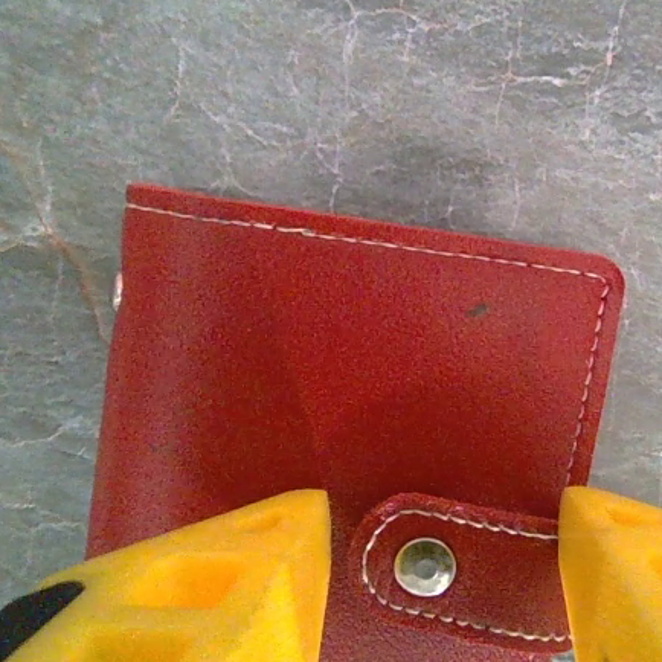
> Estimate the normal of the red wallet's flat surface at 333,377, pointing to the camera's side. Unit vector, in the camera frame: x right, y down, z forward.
[-0.11, 0.19, -0.97]
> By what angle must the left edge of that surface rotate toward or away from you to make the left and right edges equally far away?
turn it 6 degrees toward me
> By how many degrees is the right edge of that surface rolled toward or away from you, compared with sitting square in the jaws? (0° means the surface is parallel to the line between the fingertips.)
4 degrees away
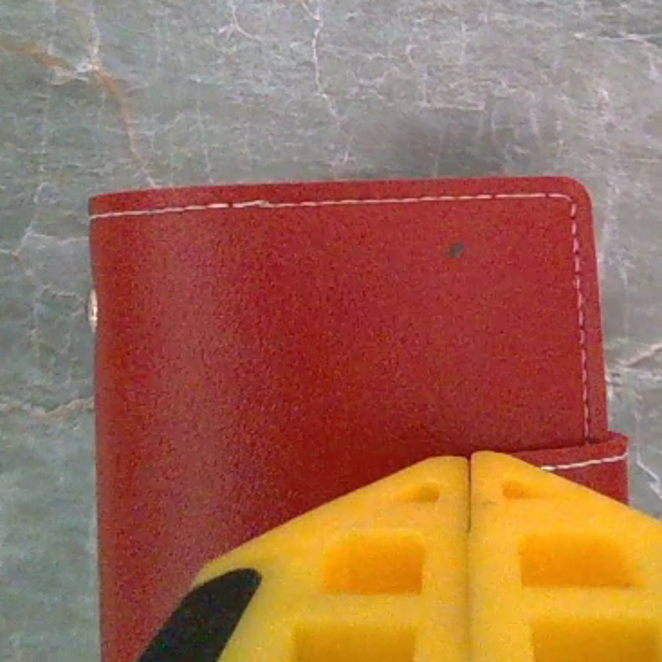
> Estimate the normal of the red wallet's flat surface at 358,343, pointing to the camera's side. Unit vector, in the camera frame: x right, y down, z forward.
[0.04, 0.10, -0.99]
